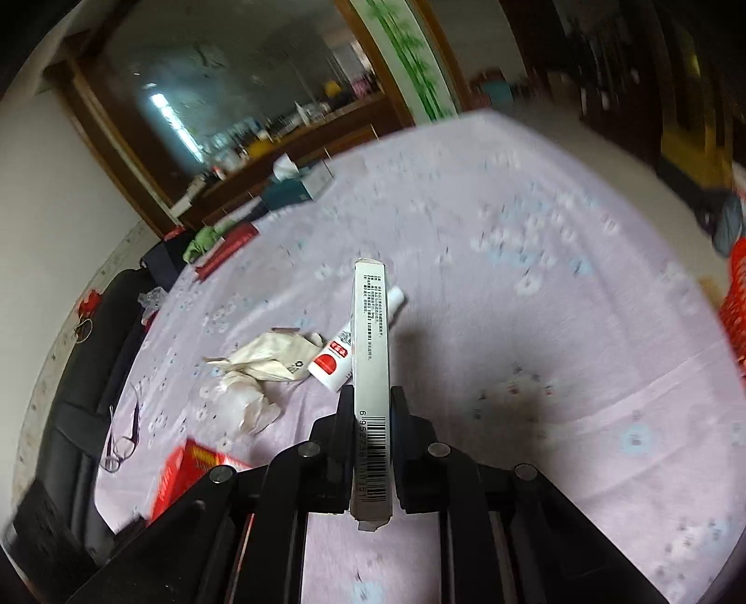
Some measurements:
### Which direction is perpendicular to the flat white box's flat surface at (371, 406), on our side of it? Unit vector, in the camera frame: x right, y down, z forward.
(0.16, -0.49, -0.86)

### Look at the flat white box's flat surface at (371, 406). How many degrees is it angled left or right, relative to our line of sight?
right by 9°

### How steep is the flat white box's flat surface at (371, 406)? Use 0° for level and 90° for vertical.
36°

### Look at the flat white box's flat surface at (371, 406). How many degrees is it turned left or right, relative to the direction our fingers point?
right by 11°

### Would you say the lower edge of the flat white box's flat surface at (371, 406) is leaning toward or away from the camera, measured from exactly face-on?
toward

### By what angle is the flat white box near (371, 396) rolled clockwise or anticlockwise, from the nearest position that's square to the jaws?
anticlockwise by 1°

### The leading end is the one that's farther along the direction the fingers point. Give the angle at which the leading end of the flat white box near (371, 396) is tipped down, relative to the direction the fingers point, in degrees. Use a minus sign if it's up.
-49

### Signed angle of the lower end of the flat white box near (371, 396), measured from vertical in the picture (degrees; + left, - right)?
-1

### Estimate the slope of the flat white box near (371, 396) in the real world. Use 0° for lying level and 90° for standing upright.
14°

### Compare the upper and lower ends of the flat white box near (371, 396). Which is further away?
upper

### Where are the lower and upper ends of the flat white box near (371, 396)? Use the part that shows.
(373, 531) and (368, 258)

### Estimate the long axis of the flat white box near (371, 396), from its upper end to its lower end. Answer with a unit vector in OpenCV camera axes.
(0.02, 0.87, -0.49)

